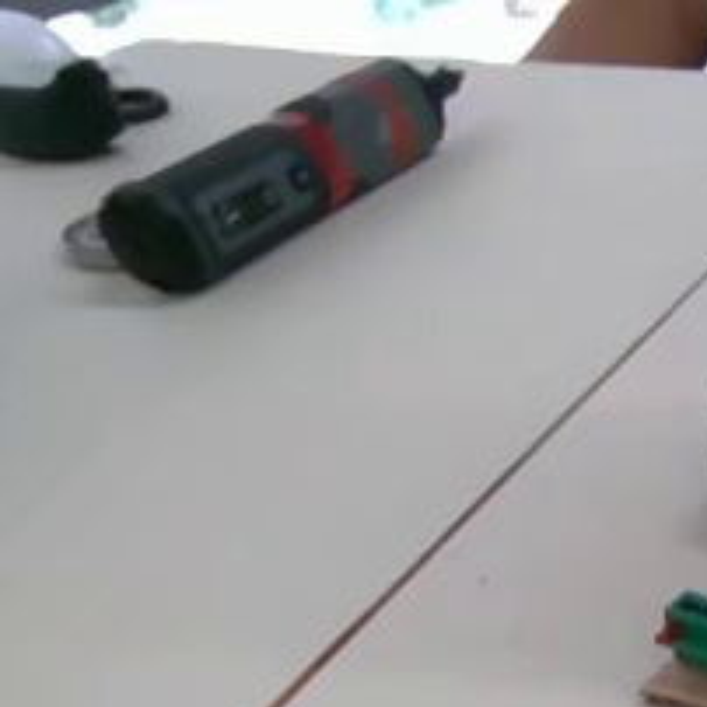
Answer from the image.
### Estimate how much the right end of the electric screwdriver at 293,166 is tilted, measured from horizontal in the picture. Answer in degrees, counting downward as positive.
-30

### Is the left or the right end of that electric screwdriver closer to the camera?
the left end

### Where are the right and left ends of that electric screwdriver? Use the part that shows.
457,71 and 120,265

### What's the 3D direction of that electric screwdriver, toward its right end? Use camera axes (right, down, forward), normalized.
x=0.54, y=-0.47, z=0.70

